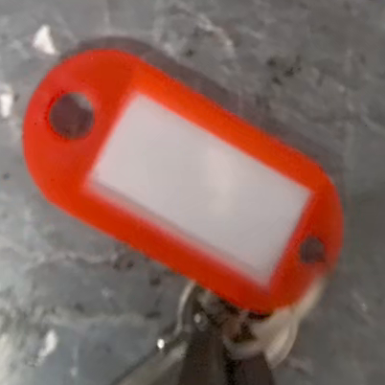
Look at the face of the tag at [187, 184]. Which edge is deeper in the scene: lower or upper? The lower edge
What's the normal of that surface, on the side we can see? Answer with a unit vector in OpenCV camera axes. [0.01, 0.33, -0.94]
